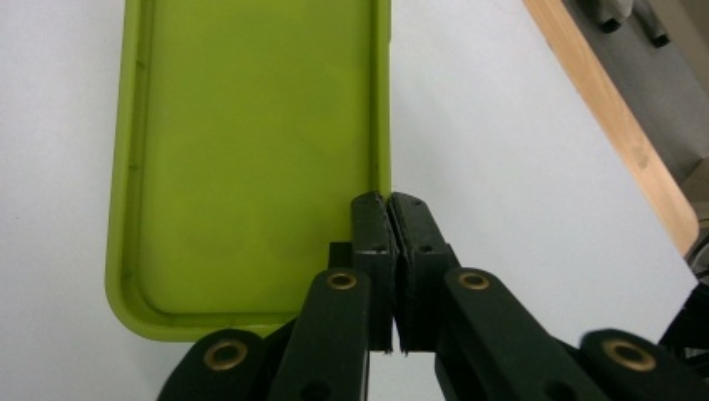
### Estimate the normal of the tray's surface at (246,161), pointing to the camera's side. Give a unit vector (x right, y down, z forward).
(0.12, -0.07, -0.99)

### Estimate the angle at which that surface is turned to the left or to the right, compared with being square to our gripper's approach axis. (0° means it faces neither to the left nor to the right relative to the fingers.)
7 degrees to the right

